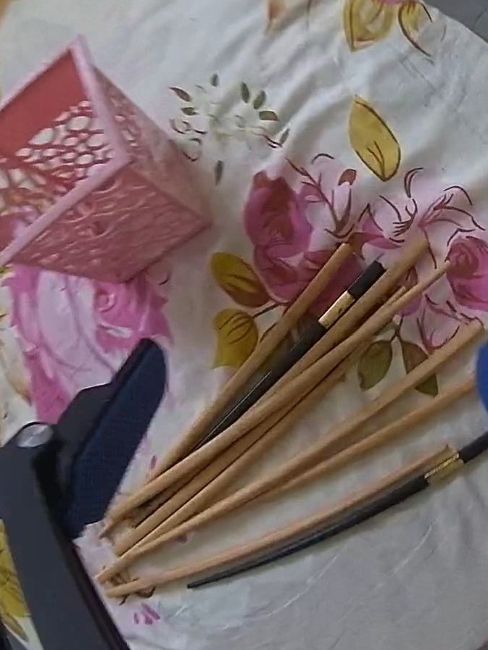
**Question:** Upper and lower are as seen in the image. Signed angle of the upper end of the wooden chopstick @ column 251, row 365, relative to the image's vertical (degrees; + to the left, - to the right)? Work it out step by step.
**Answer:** Ends: upper column 349, row 245; lower column 151, row 482
Result: -40

